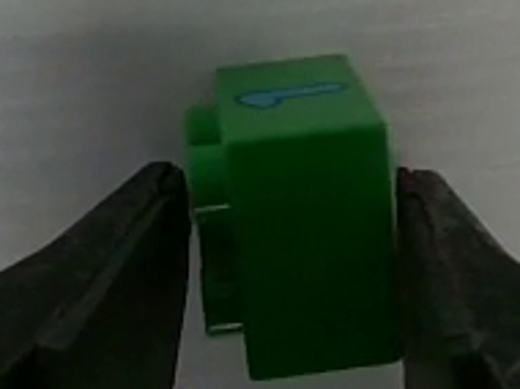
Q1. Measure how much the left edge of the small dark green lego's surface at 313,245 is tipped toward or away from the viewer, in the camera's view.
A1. toward the viewer by 7°

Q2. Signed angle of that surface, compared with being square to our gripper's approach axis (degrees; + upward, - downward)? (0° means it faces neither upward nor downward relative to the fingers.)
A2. 35

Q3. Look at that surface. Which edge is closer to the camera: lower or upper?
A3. the upper edge

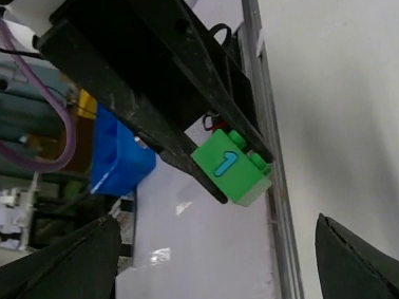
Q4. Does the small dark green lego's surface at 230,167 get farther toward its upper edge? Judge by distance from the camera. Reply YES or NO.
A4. YES

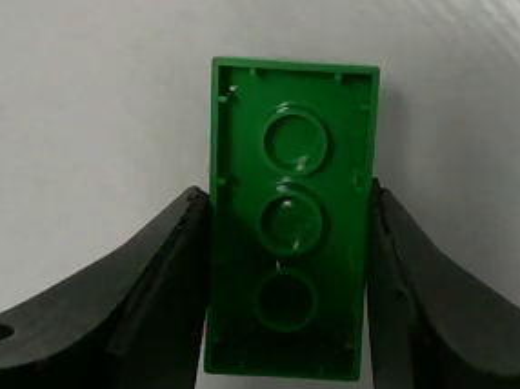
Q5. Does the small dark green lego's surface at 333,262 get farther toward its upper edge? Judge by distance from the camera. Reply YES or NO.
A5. NO

